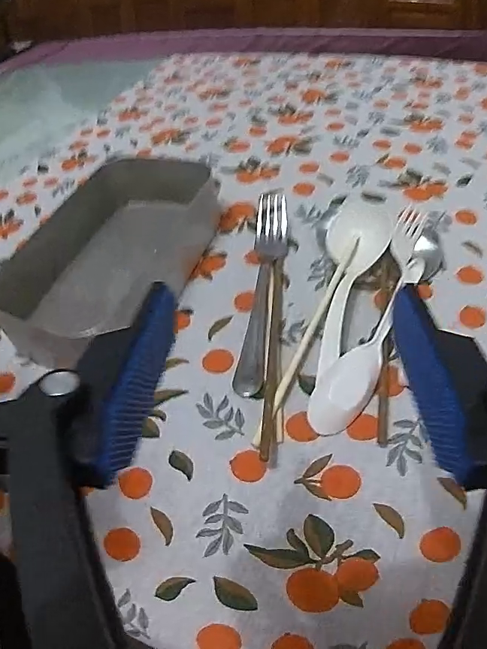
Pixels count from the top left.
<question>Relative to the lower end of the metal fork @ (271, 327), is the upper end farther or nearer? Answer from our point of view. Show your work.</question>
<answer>Ends: upper (274, 191); lower (269, 461)
Axis, lower to upper (right, down, forward): (0.06, -0.77, 0.63)
Result: Farther</answer>
